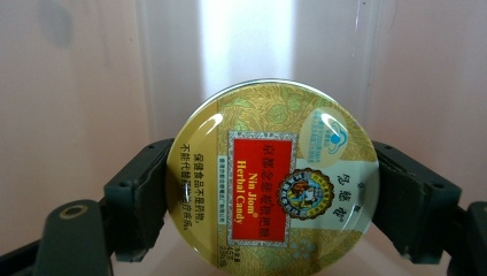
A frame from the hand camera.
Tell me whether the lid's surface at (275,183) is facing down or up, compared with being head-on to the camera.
down
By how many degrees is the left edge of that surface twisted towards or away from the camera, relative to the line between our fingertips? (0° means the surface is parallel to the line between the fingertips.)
away by 2°
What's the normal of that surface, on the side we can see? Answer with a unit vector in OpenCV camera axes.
x=-0.02, y=0.21, z=-0.98
